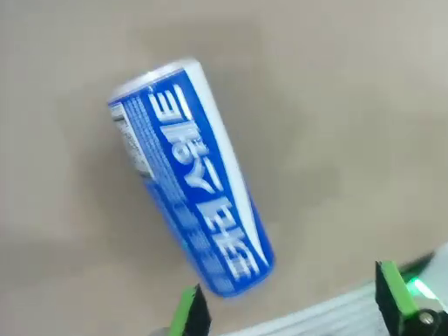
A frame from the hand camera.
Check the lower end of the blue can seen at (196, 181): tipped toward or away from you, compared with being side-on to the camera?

Away

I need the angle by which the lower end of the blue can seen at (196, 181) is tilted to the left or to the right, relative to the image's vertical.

Right by 25°

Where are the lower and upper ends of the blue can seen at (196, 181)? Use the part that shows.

(250, 288) and (148, 72)

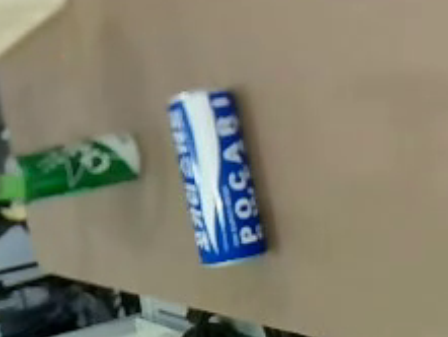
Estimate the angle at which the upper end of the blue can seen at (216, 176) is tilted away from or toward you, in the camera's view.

Toward by 1°

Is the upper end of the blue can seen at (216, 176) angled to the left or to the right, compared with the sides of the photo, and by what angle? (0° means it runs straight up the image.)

Left by 10°

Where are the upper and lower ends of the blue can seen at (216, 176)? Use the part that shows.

(200, 89) and (231, 263)

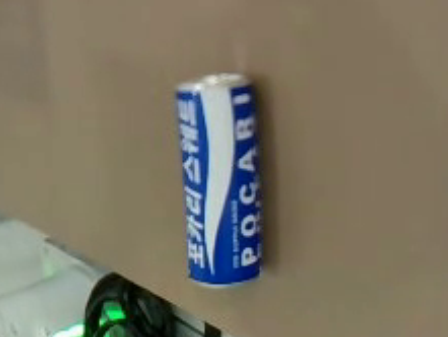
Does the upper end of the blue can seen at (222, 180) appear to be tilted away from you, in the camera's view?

Nope

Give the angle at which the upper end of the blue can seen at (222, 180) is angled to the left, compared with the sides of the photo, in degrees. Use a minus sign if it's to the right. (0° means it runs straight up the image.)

3

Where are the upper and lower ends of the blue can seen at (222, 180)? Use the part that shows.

(215, 75) and (225, 285)

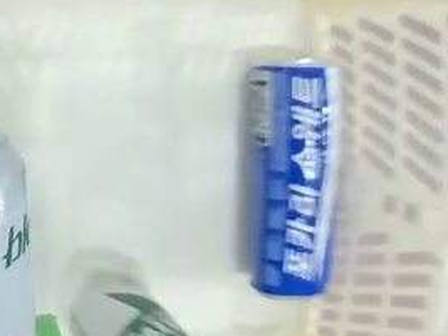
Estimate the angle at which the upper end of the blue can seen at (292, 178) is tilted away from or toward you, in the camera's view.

Toward by 8°

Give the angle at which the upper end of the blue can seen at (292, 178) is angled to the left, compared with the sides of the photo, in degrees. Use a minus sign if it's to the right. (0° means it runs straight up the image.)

1

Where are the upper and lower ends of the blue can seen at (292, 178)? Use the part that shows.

(287, 59) and (289, 296)

